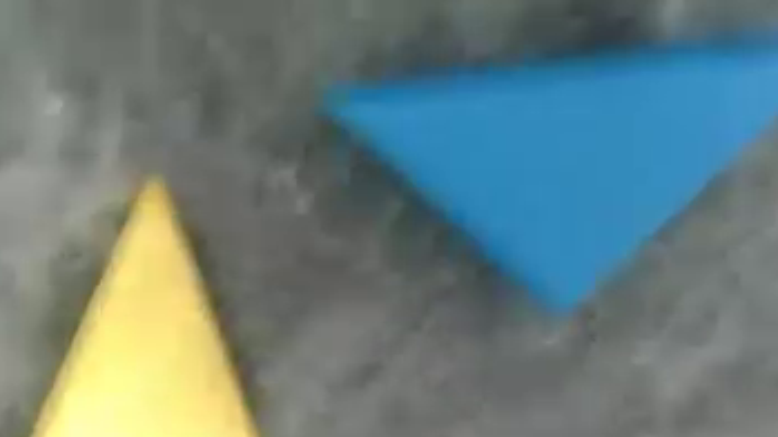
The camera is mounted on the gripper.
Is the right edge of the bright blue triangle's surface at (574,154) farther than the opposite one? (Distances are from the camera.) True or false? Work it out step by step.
Normal (right, down, forward): [0.31, 0.36, -0.88]
Result: true
